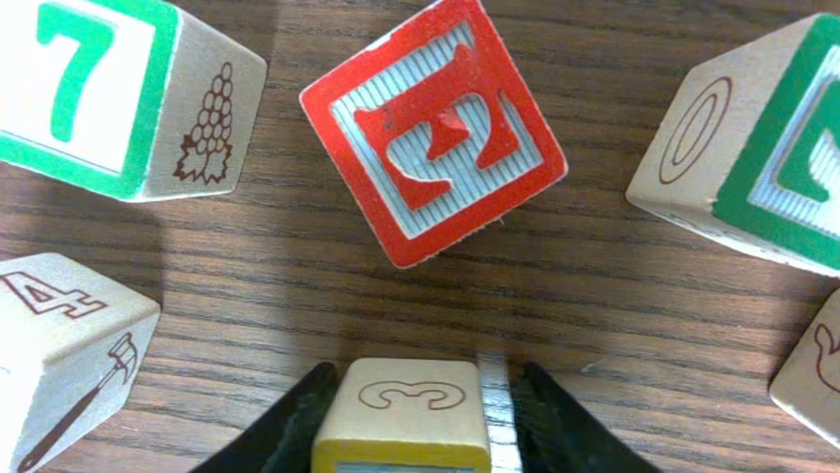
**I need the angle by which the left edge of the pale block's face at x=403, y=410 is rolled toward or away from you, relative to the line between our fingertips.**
0°.

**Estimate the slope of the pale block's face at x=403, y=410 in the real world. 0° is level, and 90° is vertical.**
87°.

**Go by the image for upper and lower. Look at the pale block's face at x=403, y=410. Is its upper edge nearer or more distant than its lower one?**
More distant.

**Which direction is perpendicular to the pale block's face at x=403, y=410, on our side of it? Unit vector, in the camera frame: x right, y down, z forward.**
[0.01, -0.98, -0.20]

